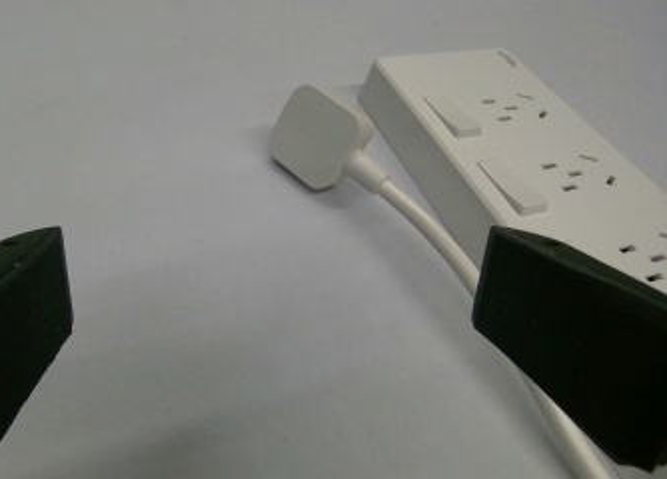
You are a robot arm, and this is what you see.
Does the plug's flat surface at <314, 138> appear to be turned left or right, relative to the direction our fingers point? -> Left.
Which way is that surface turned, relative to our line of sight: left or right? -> Left.
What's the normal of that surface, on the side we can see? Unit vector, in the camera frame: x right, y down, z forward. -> (-0.44, 0.22, -0.87)
